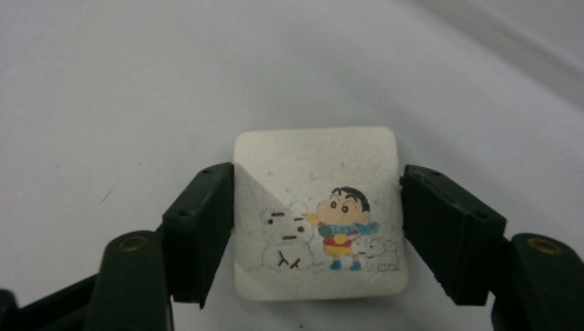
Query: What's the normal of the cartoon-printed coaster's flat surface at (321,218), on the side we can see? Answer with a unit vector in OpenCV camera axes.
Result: x=-0.01, y=-0.23, z=-0.97
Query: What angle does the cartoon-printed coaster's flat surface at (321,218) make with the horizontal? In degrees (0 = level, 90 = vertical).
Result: 3°.
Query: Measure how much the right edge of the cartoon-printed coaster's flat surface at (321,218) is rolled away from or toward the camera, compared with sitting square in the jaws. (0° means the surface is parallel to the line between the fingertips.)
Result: Toward by 1°.
